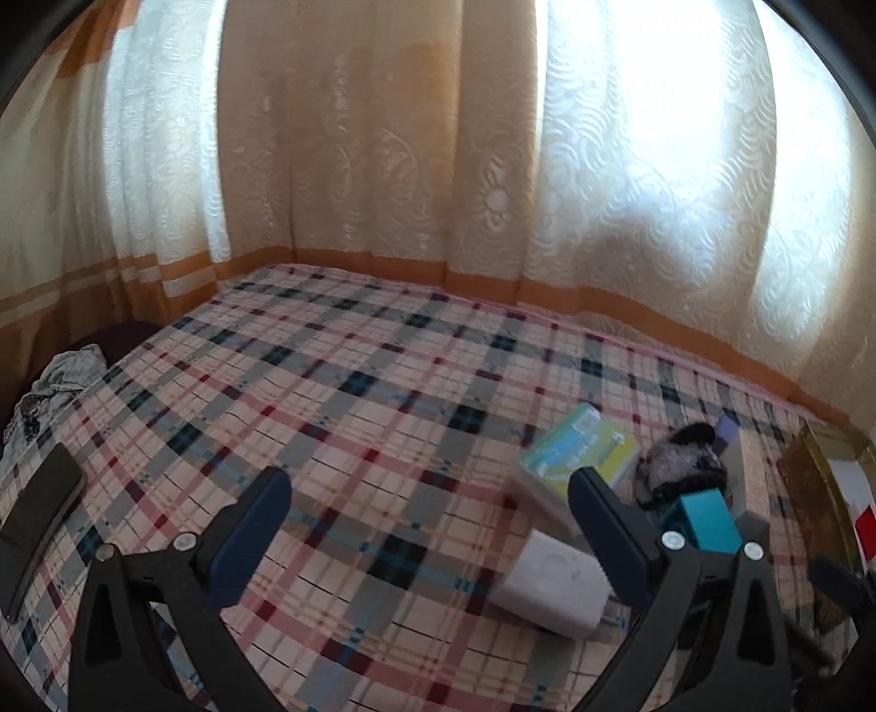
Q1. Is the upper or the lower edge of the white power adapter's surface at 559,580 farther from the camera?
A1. The upper edge.

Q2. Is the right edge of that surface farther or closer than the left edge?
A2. Farther.

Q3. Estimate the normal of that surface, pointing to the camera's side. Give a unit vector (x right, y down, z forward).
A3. [0.07, -0.81, -0.59]

